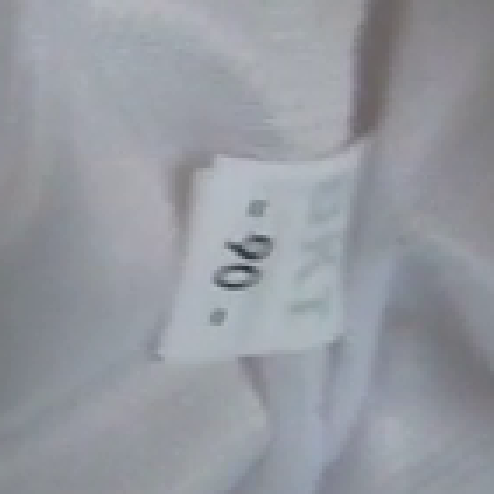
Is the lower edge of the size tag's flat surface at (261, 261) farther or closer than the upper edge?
Farther
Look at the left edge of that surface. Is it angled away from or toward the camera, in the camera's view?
Toward
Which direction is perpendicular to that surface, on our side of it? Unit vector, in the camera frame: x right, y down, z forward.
(0.58, 0.45, -0.68)
